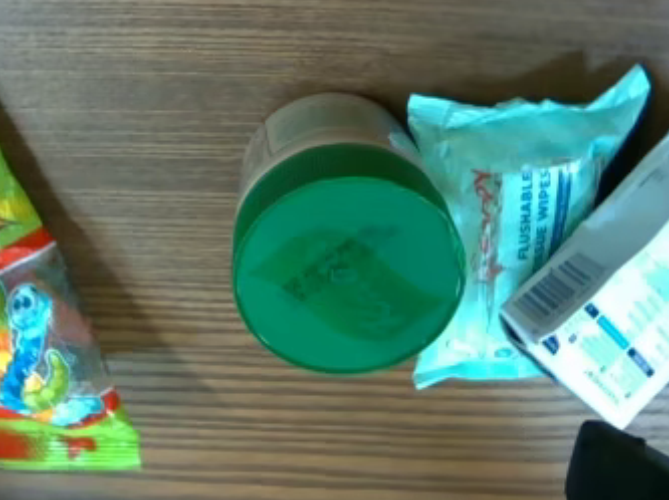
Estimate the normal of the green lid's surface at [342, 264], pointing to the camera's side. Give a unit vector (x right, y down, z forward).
[0.12, 0.46, -0.88]
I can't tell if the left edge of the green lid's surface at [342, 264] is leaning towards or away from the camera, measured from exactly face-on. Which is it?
Towards
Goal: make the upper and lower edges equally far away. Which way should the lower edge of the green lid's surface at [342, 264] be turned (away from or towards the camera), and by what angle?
Turn it 29° towards the camera
